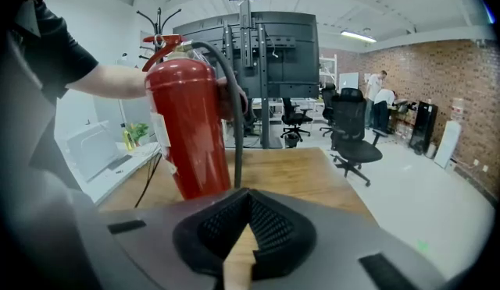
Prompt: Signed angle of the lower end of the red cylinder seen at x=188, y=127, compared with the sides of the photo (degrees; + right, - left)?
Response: 13

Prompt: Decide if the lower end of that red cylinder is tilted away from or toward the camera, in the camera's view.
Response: away

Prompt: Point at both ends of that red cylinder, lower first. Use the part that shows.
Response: x=209, y=197 and x=176, y=52

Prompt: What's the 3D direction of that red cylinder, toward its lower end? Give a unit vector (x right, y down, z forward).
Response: (0.06, 0.88, 0.46)

